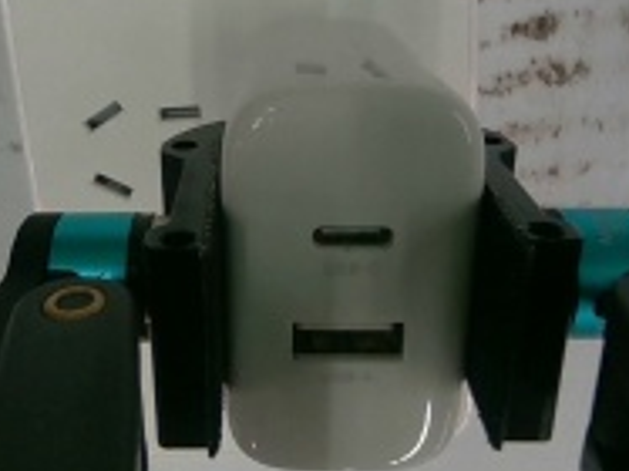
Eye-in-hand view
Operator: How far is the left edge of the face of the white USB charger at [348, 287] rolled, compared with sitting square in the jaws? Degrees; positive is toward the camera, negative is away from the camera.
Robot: 0
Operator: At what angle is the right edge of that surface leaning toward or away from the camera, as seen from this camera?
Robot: 8° away from the camera
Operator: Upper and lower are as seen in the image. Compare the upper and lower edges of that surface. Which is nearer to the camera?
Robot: The upper edge
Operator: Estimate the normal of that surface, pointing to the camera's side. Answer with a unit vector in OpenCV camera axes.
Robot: [0.08, 0.38, -0.92]
